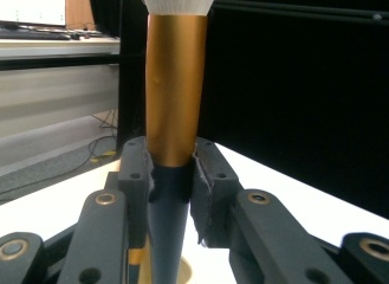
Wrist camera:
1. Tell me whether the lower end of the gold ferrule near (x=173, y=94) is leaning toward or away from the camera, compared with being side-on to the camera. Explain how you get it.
Ends: lower (x=170, y=166); upper (x=176, y=15)
Axis, upper to lower (right, down, forward): [-0.07, 0.93, 0.35]
Result: Away
